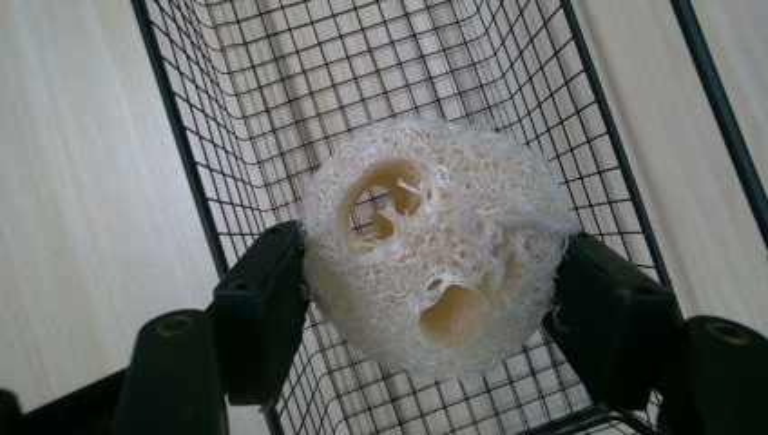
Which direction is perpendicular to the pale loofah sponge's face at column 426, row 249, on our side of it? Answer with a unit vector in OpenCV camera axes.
x=-0.10, y=0.10, z=-0.99
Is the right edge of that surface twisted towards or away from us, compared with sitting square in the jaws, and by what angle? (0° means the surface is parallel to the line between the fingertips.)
6° towards
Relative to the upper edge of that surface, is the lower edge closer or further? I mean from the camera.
further
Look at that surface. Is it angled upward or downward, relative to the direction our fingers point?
up
